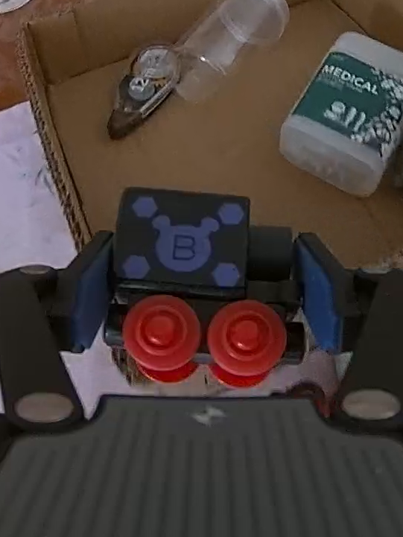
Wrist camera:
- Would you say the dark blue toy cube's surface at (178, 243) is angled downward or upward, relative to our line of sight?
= upward
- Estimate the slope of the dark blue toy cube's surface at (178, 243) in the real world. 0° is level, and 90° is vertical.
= 7 deg
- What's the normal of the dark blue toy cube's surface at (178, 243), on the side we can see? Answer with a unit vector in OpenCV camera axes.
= [-0.03, -0.32, -0.95]
